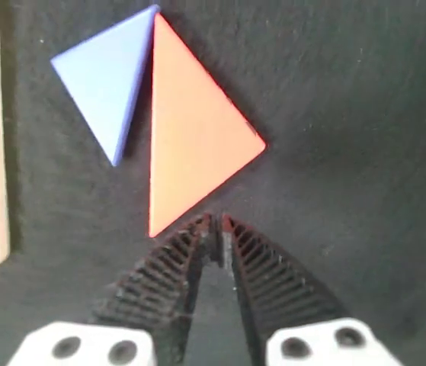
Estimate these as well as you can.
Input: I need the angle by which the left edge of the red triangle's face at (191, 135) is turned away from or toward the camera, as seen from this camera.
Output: Away from the camera by 6 deg
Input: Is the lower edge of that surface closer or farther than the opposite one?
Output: Farther
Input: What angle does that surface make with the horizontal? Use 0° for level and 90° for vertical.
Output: 1 deg
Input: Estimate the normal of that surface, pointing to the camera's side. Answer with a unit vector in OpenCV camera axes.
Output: x=-0.04, y=0.33, z=-0.94
